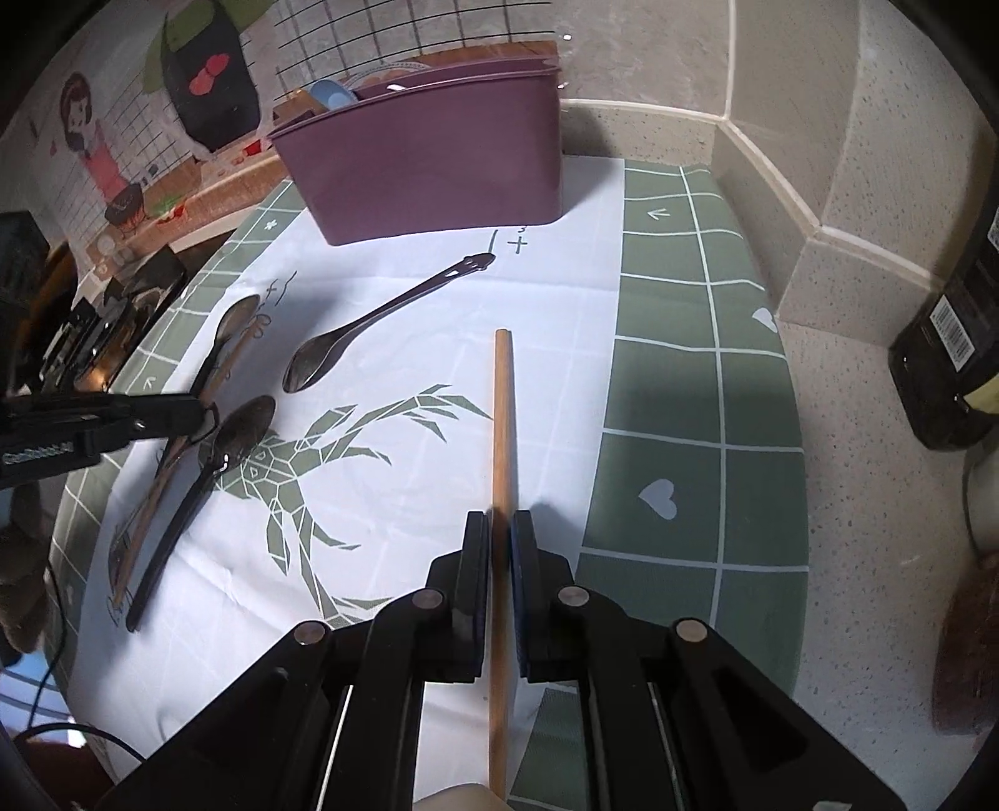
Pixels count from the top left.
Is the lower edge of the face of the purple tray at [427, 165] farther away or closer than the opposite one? Farther away
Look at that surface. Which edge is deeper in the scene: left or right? Left
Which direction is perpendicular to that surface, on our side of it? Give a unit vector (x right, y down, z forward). (-0.12, 0.87, -0.49)
